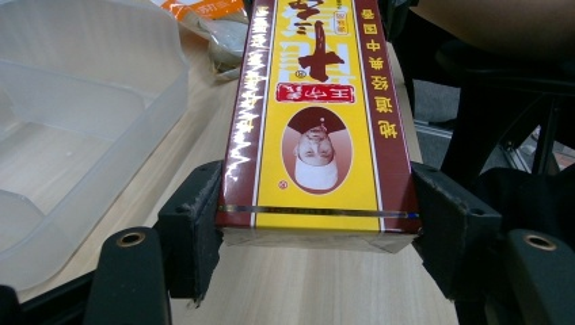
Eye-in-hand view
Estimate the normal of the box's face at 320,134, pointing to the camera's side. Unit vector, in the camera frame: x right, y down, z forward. x=0.01, y=-0.49, z=-0.87
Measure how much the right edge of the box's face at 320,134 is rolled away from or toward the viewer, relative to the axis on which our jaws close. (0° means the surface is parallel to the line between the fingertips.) 1° away
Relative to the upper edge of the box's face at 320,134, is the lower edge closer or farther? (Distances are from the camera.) closer
